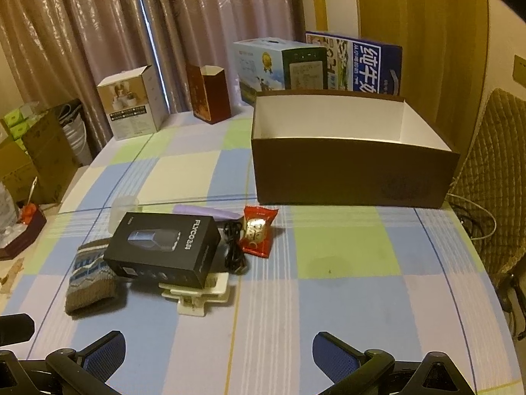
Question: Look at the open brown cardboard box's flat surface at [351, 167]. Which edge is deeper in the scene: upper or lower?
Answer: Lower

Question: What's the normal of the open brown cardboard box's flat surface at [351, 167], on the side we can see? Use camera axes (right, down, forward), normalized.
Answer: (-0.03, 0.62, -0.79)

